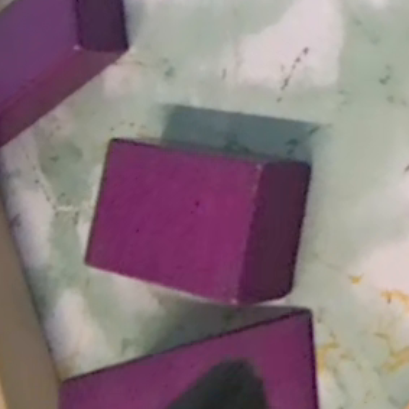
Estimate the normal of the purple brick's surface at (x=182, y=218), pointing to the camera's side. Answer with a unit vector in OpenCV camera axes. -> [-0.78, -0.02, -0.63]
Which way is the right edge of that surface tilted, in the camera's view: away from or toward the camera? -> Toward.
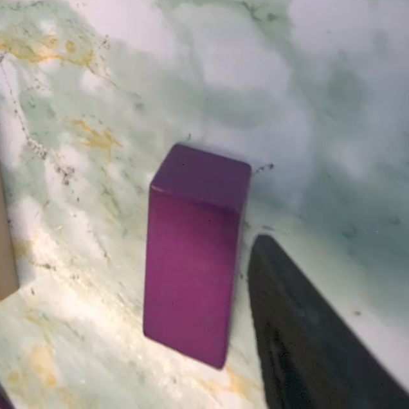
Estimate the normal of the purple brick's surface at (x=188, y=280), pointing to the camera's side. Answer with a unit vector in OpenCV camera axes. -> [-0.16, 0.24, -0.96]
